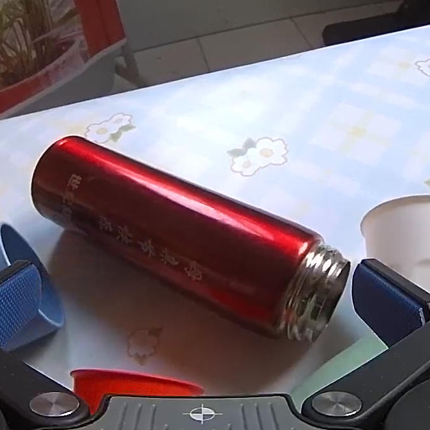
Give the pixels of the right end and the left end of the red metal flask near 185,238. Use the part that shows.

334,311 and 39,159

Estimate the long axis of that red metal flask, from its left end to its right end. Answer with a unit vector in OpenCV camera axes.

x=0.83, y=0.39, z=-0.41

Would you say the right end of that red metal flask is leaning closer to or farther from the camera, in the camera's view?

Closer

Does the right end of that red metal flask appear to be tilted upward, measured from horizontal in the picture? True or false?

False

